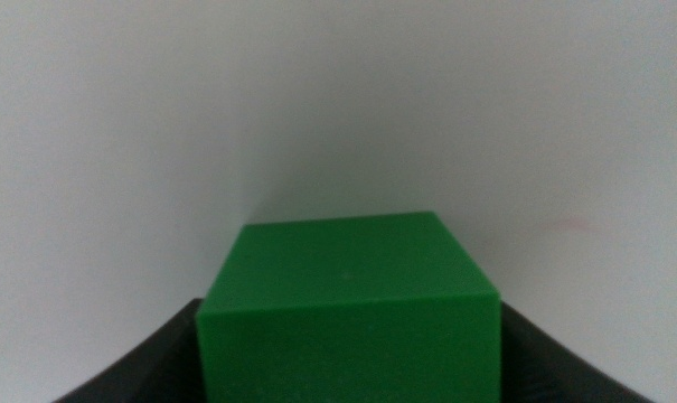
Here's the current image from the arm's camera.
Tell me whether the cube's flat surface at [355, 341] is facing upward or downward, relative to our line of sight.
Downward.
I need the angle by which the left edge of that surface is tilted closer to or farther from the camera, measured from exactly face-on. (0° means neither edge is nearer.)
Closer to the camera by 8 degrees.
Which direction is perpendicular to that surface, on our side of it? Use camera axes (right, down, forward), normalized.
(0.09, 0.14, -0.99)
